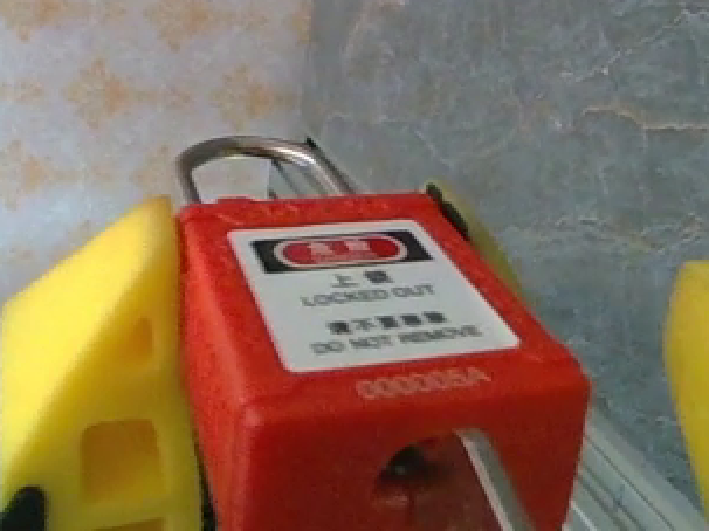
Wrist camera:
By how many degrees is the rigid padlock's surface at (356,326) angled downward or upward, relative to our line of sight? 57 degrees up
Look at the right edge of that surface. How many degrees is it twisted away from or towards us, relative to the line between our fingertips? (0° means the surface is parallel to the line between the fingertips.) 5 degrees away
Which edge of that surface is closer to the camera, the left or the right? left
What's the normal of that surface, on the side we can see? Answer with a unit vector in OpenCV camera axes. [0.09, -0.87, -0.49]
